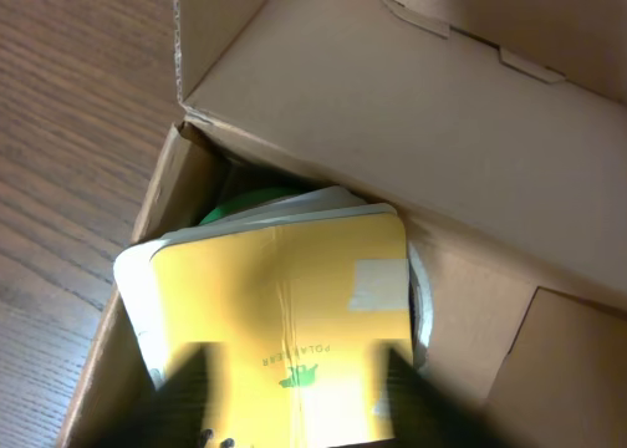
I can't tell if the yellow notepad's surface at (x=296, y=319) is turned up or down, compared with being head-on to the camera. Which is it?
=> down
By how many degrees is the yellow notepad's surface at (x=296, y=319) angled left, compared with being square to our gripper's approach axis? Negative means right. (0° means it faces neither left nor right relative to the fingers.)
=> -10
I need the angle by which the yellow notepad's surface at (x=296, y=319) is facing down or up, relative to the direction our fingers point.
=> 19 degrees up
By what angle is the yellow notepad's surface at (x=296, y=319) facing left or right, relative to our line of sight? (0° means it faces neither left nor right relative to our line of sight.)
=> 9 degrees right
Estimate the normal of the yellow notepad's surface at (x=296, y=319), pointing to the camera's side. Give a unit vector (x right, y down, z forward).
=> (0.19, 0.10, -0.98)
